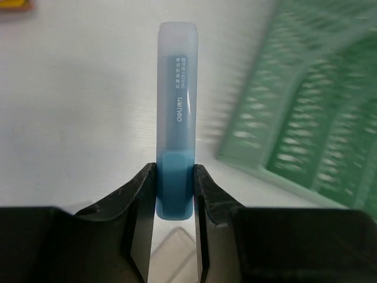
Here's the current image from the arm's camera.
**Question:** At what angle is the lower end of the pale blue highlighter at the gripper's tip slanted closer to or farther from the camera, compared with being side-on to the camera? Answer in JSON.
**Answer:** {"direction": "farther", "degrees": 4}

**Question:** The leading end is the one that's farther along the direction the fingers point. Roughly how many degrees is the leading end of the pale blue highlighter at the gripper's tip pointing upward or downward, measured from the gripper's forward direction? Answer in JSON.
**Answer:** {"direction": "up", "degrees": 47}

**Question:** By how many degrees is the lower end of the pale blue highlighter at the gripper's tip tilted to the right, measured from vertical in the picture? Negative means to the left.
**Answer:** -1

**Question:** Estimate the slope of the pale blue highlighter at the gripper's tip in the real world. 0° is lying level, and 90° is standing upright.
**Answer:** 5 degrees

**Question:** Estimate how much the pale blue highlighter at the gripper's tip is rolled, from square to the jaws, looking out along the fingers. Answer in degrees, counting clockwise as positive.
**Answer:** 2

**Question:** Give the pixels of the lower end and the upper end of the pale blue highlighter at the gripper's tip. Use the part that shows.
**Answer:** (x=173, y=220) and (x=178, y=22)

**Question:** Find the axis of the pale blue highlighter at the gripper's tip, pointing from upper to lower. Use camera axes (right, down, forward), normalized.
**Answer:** x=-0.03, y=0.99, z=0.13

